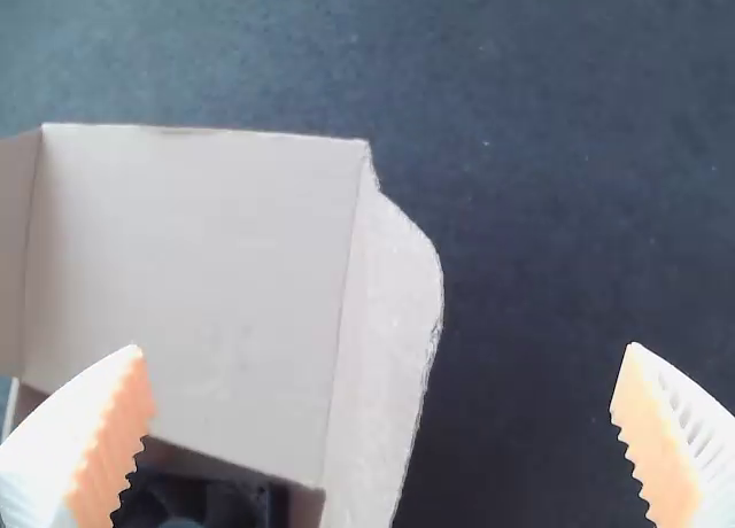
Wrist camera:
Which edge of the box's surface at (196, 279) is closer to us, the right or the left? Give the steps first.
Normal (right, down, forward): (-0.20, 0.03, -0.98)
Result: The right edge

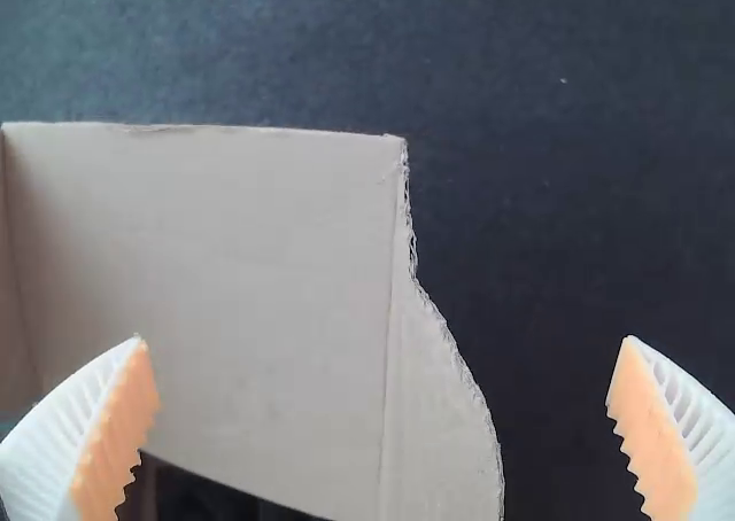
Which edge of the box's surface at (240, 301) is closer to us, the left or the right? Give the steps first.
Normal (right, down, forward): (-0.29, 0.23, -0.93)
Result: The right edge

